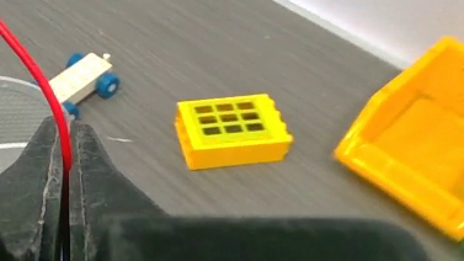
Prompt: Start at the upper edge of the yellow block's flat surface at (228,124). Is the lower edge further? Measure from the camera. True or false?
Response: false

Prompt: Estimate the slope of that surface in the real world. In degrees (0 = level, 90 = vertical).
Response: 1°

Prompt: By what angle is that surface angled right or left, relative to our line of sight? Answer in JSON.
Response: {"direction": "right", "degrees": 14}

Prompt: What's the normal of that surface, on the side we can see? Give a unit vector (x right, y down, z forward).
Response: x=0.19, y=-0.64, z=-0.74

